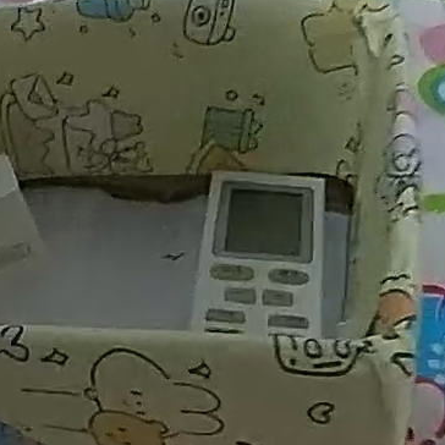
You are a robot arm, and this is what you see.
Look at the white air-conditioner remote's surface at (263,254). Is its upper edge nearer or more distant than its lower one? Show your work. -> Normal (right, down, forward): [0.00, -0.73, -0.69]
Result: More distant.
